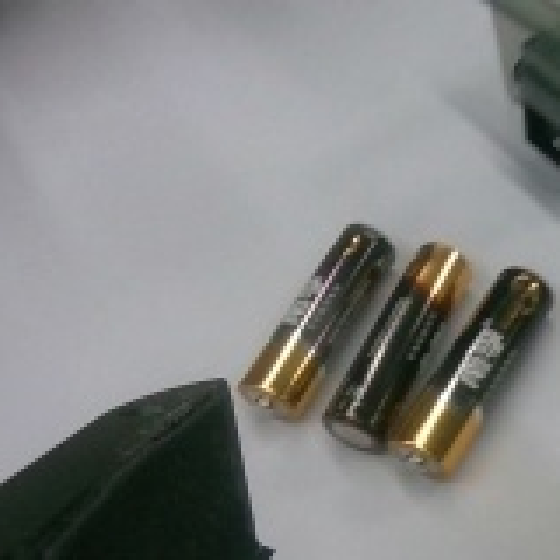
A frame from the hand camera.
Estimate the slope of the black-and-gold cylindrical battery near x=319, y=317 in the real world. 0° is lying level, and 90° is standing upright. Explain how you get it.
Ends: upper x=372, y=228; lower x=265, y=408
Axis, lower to upper (right, down, forward): (0.49, -0.77, 0.42)
Up: (-0.37, -0.64, -0.68)
Result: 2°.
